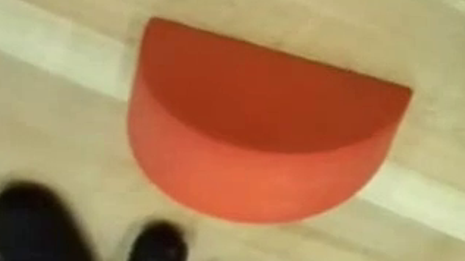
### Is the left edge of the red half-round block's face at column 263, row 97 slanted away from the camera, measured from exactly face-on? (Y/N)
N

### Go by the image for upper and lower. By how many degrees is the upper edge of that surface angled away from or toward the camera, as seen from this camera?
37 deg away from the camera.

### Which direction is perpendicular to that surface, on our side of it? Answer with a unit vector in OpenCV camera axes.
x=0.13, y=-0.57, z=-0.81

